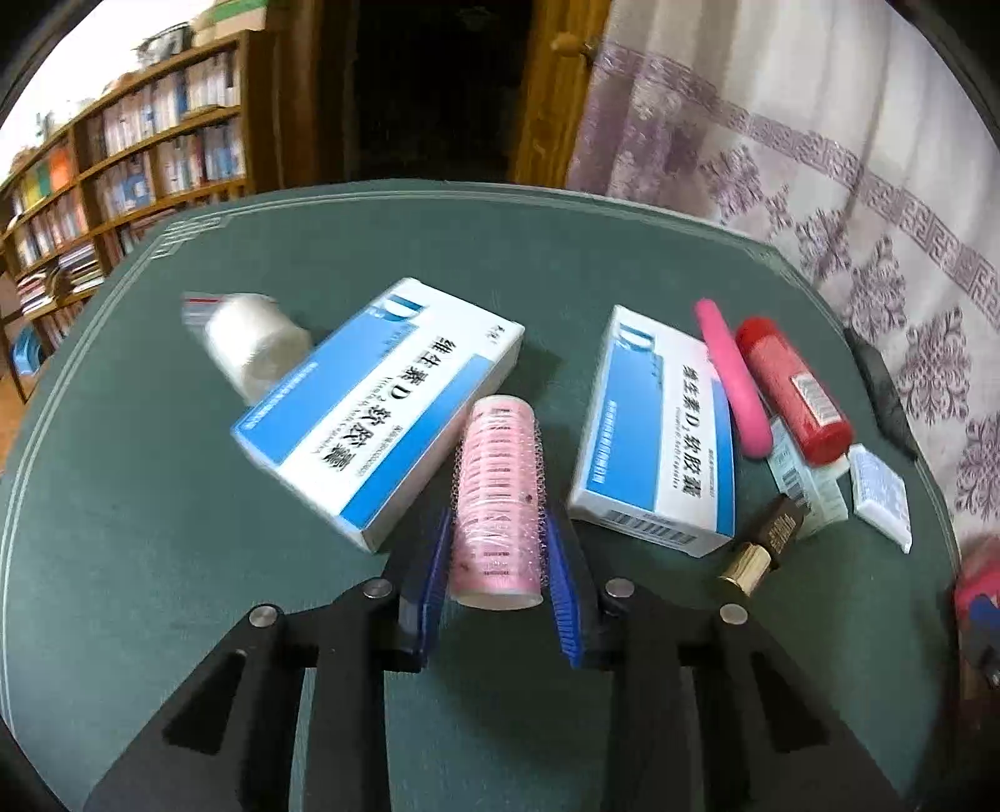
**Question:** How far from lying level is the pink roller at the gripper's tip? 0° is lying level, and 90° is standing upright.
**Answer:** 1 deg

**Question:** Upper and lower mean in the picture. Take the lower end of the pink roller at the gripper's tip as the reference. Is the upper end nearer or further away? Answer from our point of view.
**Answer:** further away

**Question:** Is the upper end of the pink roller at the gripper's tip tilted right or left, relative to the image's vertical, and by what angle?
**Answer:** 2 deg right

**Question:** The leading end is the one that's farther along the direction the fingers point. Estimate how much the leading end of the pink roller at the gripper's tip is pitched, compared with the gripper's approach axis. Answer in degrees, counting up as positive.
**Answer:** 38

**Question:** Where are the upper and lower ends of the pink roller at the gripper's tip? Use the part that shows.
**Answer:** <503, 395> and <495, 611>

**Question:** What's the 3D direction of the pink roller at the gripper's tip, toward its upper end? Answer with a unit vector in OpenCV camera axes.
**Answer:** x=0.03, y=-0.78, z=0.63

